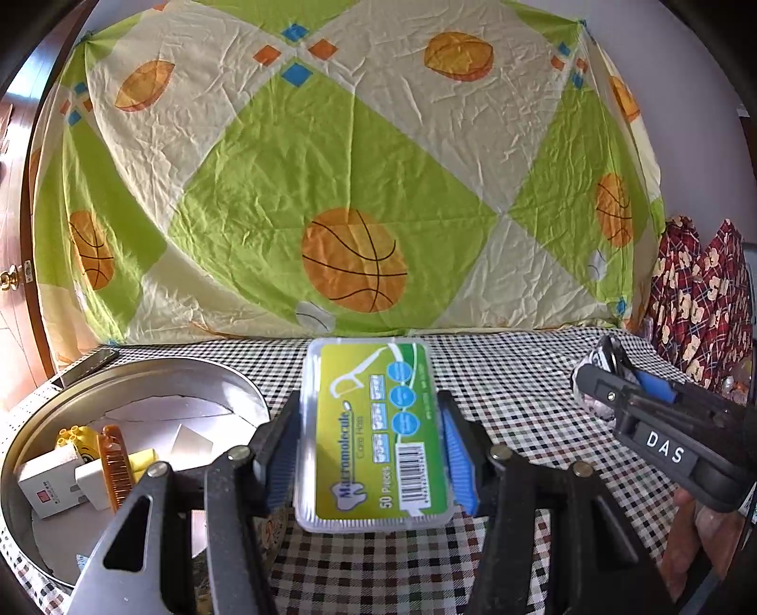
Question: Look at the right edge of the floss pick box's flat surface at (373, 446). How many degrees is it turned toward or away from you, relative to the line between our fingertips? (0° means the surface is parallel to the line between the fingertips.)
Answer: 2 degrees away from me

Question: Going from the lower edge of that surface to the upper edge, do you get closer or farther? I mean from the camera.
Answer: farther

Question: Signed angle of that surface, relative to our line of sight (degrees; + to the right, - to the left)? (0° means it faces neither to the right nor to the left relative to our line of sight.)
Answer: 3

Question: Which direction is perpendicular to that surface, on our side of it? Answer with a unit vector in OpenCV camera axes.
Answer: x=0.07, y=-0.66, z=-0.75

